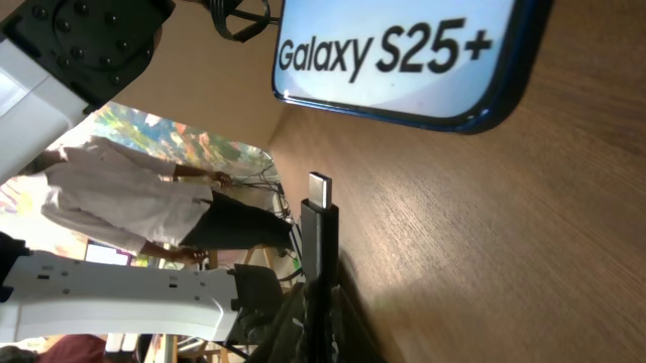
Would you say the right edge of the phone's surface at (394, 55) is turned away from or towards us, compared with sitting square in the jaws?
towards
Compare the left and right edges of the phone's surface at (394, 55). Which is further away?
left
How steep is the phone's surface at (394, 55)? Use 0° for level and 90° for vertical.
13 degrees
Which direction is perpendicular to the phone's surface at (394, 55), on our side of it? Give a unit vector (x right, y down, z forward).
(-0.79, -0.02, -0.61)
